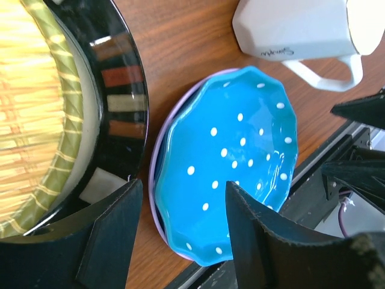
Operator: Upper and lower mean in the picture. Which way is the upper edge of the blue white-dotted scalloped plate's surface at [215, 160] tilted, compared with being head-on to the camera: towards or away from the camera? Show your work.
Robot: Normal (right, down, forward): [0.59, 0.18, -0.78]
Result: Towards the camera
